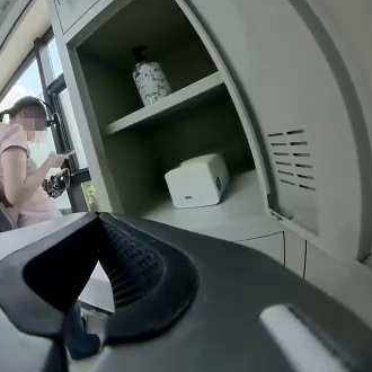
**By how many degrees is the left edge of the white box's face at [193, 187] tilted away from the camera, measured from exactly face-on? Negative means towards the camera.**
20

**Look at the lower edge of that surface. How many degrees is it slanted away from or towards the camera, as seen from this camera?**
away by 18 degrees

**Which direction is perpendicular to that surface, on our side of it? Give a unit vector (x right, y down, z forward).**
[-0.36, 0.29, -0.89]

